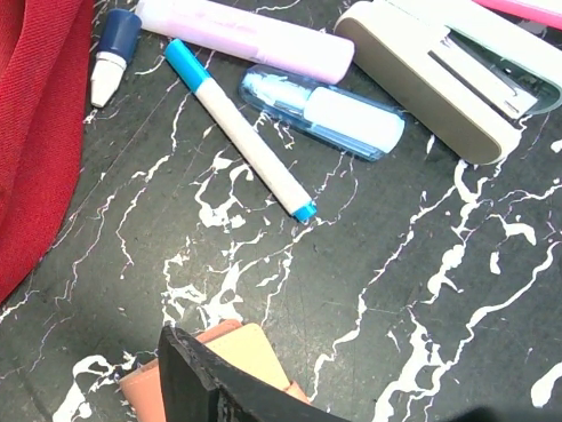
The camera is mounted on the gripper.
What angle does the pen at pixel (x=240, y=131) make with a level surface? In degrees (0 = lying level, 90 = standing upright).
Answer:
0°.
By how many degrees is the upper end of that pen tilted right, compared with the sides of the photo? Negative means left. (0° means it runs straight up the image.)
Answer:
-39
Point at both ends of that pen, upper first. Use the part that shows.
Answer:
(x=169, y=44) and (x=310, y=218)
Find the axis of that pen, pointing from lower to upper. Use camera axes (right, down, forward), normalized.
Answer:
[-0.60, -0.80, 0.03]
